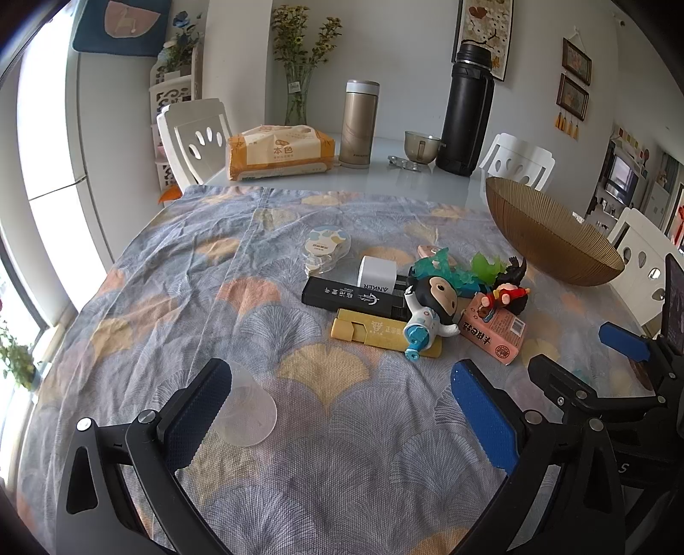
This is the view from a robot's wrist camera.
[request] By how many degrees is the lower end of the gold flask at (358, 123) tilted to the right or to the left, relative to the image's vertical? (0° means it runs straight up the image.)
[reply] 7 degrees to the left
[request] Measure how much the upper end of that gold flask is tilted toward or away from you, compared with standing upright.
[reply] 1 degree away from me
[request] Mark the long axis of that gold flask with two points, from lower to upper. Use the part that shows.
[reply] (353, 168) and (363, 79)
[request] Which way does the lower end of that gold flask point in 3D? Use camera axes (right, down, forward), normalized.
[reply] [-0.10, 0.78, 0.62]
